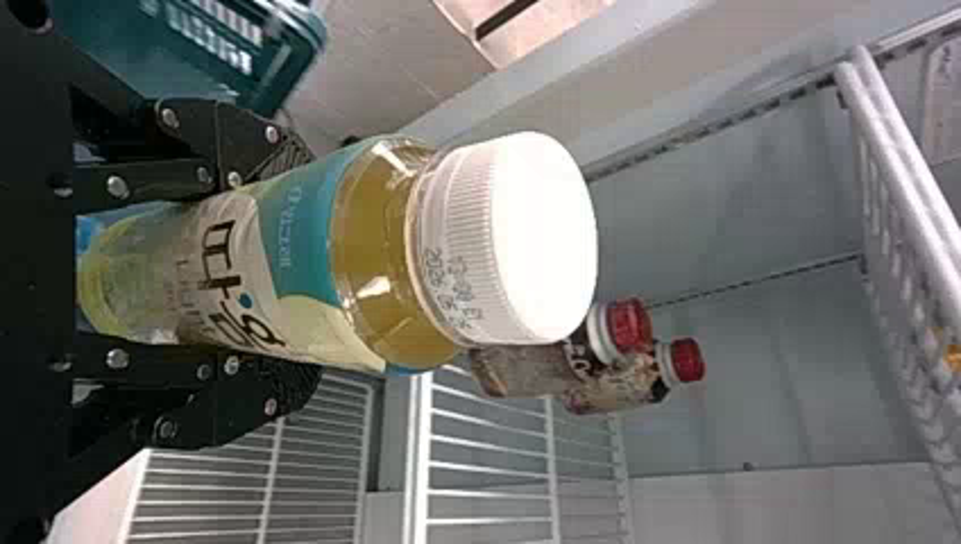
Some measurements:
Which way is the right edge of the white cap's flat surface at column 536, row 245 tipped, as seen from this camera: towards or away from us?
away
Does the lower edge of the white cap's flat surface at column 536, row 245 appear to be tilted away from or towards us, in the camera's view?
towards
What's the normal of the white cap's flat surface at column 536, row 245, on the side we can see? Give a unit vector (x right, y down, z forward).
(0.72, -0.09, -0.69)
